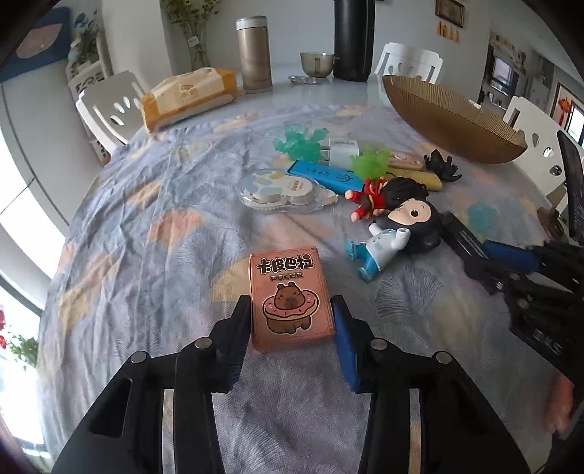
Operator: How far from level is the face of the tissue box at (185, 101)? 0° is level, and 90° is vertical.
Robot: 76°
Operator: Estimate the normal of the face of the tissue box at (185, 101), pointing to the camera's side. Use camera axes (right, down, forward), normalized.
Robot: (0.54, 0.47, -0.70)
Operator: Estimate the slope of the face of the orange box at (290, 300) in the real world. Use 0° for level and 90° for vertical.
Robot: 1°
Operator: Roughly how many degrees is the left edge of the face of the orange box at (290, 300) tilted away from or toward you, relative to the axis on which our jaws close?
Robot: 3° away
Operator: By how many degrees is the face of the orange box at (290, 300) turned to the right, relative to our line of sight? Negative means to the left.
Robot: -2
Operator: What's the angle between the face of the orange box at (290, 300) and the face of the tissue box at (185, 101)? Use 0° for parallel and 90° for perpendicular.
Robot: 76°
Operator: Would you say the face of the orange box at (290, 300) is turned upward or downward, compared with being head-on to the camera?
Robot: up
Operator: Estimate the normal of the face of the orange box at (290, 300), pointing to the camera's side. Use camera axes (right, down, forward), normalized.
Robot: (-0.03, -0.62, -0.78)
